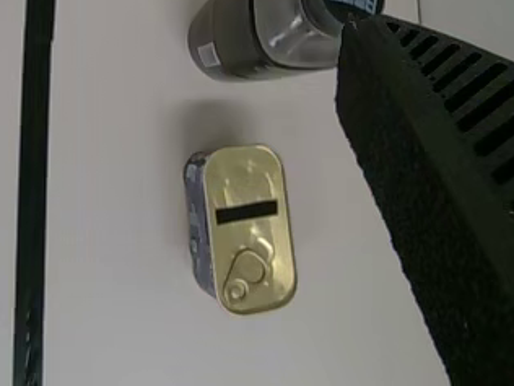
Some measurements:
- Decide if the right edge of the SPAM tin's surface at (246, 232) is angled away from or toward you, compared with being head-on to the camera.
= away
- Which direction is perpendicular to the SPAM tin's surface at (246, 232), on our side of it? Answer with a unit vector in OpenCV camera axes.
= (0.40, 0.06, -0.92)
